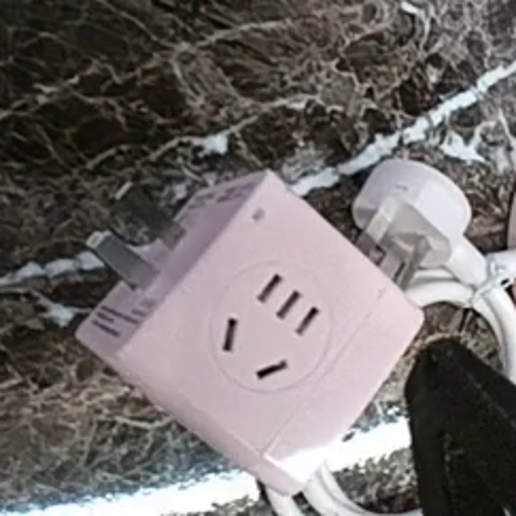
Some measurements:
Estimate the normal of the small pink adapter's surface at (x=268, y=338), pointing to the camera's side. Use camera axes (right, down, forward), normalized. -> (0.37, 0.00, -0.93)
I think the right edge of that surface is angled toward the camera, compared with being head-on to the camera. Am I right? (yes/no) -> No.
